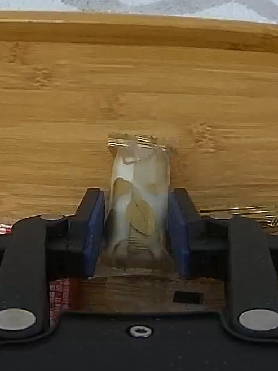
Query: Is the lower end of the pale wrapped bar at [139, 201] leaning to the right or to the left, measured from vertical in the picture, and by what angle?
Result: to the left by 5 degrees
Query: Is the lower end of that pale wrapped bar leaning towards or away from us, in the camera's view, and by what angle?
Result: towards us by 32 degrees
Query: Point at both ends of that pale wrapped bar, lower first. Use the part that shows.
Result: [133, 267] and [145, 135]
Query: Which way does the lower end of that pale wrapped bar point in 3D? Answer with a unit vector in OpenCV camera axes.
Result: (-0.07, 0.83, -0.55)
